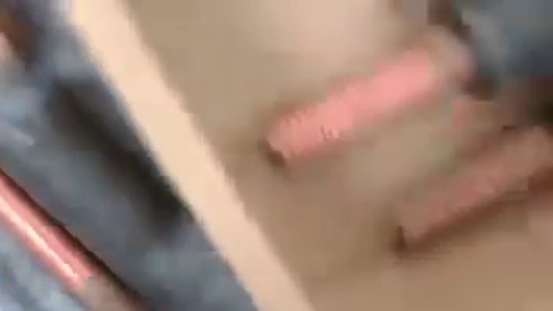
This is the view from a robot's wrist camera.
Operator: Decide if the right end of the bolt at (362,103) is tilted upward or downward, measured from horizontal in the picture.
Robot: up
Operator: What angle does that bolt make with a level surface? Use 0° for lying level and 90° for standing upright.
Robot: 1 deg
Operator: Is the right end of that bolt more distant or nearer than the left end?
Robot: more distant
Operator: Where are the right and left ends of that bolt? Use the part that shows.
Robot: (468,47) and (267,152)
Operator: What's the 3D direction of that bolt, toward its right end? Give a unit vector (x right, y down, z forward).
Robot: x=0.89, y=-0.43, z=0.12
